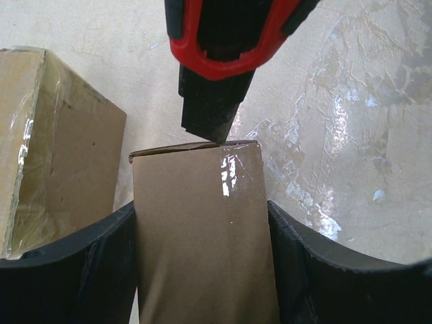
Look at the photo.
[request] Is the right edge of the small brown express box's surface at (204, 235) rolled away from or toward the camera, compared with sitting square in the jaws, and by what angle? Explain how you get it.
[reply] Normal (right, down, forward): x=-0.07, y=-0.12, z=-0.99
Line between the fingertips: x=1.00, y=0.00, z=0.00
Result: Toward by 4°
